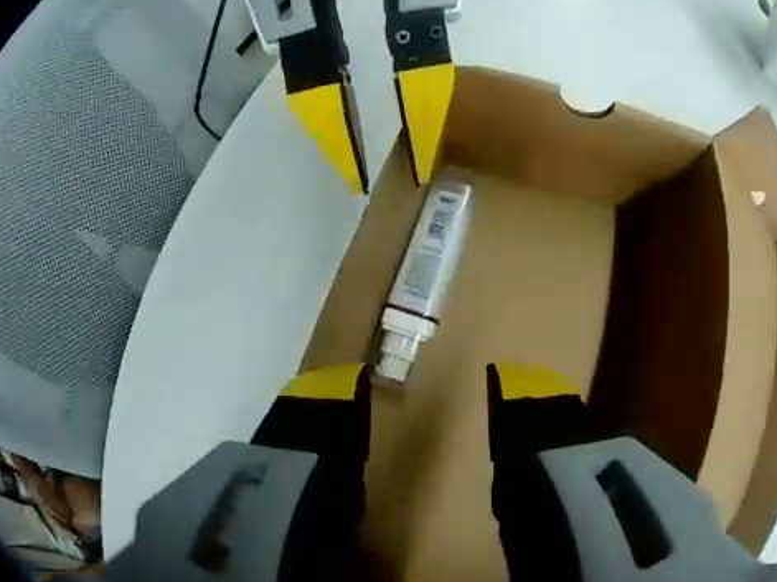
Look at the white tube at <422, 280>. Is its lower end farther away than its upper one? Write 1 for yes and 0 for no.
0

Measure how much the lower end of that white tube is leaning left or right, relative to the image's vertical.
Left by 19 deg.

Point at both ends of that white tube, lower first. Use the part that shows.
<388, 378> and <455, 180>

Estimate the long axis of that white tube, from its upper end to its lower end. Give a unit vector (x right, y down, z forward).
(-0.34, 0.93, -0.14)

